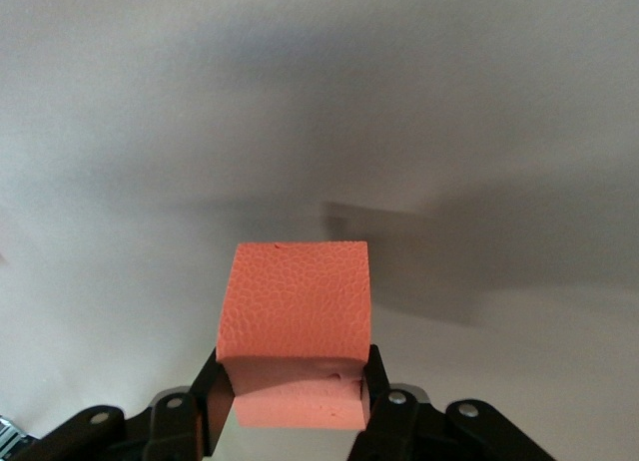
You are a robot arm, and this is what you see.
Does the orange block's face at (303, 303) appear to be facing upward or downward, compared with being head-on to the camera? Up.
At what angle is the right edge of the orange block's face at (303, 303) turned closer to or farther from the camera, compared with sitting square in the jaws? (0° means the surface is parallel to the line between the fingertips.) Closer by 3 degrees.
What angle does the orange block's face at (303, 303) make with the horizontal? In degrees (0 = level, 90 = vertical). 78 degrees.
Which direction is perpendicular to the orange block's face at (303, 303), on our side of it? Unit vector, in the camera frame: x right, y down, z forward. (-0.06, -0.67, -0.74)
